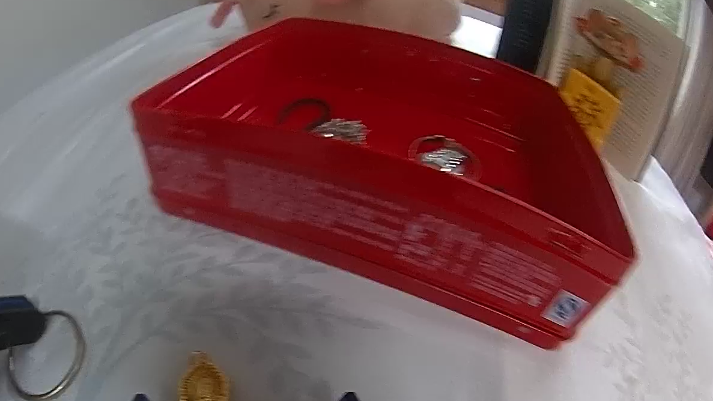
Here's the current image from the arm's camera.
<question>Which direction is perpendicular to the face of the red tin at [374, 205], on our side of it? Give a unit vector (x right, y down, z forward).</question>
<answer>[-0.27, 0.55, -0.79]</answer>
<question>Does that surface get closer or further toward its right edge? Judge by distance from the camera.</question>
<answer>closer</answer>
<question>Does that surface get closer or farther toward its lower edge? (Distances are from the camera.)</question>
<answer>farther</answer>
